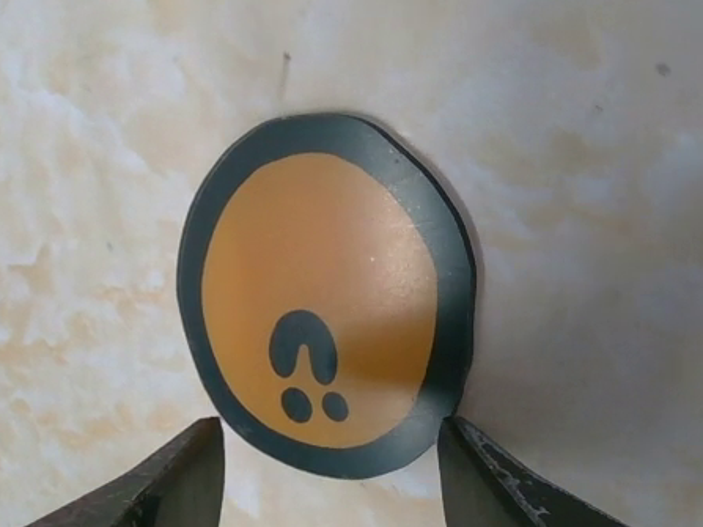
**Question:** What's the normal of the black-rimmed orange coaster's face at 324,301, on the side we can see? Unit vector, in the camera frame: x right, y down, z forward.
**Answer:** (-0.54, 0.21, -0.82)

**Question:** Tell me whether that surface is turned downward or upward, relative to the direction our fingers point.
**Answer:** up

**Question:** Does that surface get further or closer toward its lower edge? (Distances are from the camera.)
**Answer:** further

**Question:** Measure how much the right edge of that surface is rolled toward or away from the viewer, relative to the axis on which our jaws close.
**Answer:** 33 degrees toward

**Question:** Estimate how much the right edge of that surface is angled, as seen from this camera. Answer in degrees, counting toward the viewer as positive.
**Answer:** 36

